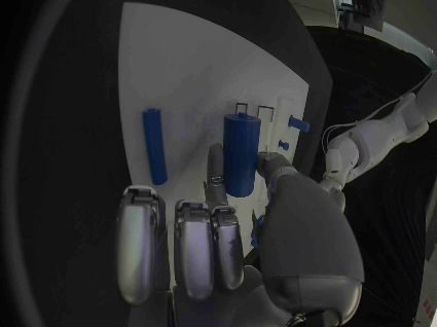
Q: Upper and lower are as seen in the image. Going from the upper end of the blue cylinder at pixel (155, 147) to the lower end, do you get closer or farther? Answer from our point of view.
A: farther
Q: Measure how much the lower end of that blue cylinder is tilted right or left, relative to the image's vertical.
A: right by 7°
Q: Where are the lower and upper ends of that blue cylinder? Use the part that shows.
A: (160, 184) and (151, 109)
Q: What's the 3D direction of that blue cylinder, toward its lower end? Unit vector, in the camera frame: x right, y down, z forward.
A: x=-0.02, y=0.91, z=0.41
